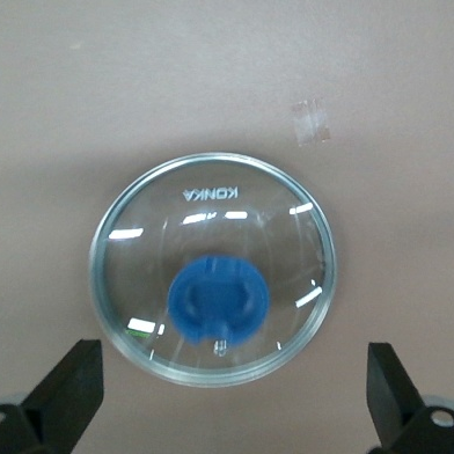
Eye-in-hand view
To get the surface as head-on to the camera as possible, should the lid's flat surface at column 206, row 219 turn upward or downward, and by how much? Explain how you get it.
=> Normal (right, down, forward): x=0.03, y=0.26, z=-0.97
Result: turn it upward by 14 deg
